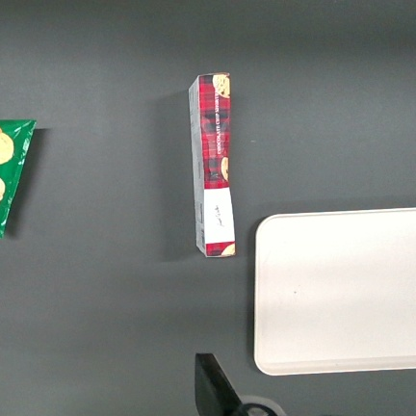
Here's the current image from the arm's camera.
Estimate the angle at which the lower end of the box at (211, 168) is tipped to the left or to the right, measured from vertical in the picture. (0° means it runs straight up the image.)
Right by 2°.
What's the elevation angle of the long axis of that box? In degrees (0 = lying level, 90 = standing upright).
1°.
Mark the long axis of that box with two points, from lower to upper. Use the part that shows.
(215, 256) and (207, 74)
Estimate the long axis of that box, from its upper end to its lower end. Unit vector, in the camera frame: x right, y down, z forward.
x=0.05, y=0.99, z=0.10
